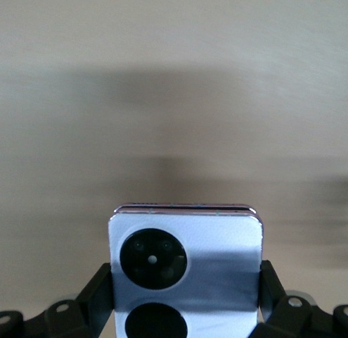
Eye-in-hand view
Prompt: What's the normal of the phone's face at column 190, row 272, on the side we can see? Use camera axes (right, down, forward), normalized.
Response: [-0.11, 0.16, -0.98]

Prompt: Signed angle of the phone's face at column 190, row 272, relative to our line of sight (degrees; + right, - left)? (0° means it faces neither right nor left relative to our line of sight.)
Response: -3

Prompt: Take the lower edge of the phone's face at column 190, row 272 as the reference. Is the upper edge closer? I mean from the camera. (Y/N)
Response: Y

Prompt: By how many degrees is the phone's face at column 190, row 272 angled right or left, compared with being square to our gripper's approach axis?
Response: 0 degrees

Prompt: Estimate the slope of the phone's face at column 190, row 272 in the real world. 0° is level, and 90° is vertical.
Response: 9 degrees

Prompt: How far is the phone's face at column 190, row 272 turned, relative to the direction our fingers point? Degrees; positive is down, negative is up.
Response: 3

